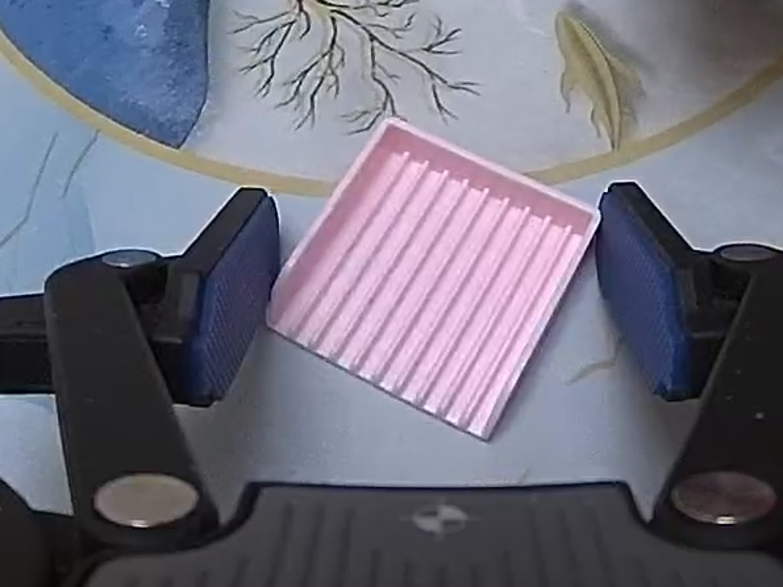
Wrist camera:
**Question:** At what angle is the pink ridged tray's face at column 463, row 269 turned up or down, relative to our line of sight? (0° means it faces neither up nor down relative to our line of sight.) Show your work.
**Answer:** Normal (right, down, forward): x=-0.04, y=-0.27, z=-0.96
Result: 17° up

